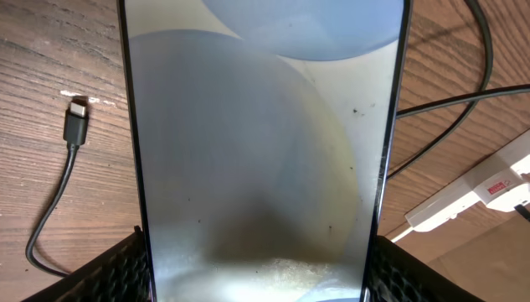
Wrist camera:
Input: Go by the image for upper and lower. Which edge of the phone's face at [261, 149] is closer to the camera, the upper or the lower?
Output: the upper edge
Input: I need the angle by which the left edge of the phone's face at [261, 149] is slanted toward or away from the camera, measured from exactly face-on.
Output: away from the camera by 2°
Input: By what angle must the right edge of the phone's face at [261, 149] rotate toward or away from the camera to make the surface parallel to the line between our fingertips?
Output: turn it away from the camera by 2°
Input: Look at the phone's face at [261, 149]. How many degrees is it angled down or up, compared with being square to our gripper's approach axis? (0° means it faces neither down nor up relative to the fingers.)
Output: up by 10°
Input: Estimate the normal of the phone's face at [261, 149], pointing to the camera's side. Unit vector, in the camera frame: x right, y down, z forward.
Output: (-0.02, 0.28, -0.96)
